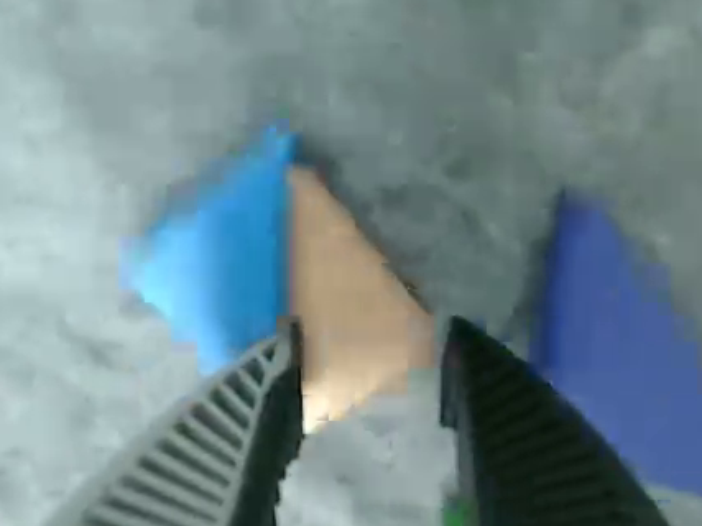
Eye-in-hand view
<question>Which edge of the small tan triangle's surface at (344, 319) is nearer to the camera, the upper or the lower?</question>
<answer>upper</answer>
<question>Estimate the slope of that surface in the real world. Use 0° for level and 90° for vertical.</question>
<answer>5 deg</answer>
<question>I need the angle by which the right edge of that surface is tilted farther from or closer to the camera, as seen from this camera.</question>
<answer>closer by 2 deg</answer>
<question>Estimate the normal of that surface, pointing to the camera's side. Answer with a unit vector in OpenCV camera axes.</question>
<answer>x=-0.02, y=0.26, z=-0.97</answer>
